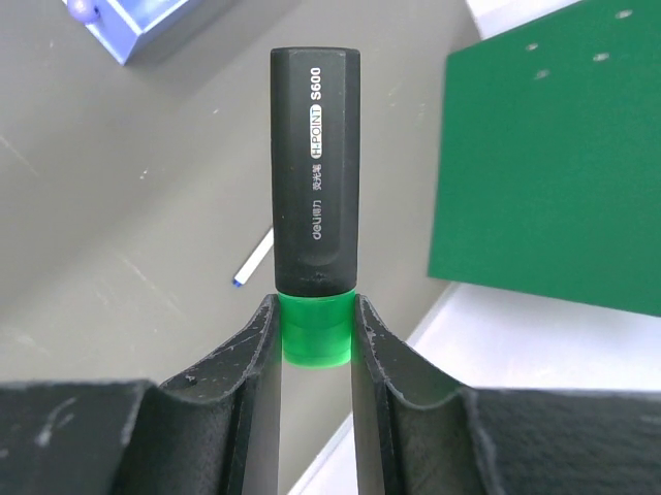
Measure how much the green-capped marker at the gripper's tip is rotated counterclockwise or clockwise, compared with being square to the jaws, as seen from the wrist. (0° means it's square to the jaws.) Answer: clockwise by 2 degrees
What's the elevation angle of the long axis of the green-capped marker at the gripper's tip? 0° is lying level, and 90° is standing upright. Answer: 12 degrees
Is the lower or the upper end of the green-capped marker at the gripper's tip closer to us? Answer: the upper end
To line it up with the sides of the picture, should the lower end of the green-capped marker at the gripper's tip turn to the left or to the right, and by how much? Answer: turn it to the right by 2 degrees
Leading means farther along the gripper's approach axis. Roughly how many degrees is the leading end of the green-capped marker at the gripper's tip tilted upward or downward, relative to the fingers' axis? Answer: upward by 59 degrees
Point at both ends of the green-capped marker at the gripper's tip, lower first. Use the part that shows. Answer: [311, 366] and [322, 47]
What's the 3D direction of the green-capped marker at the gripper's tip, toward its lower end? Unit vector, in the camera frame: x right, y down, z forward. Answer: x=-0.04, y=0.95, z=0.32
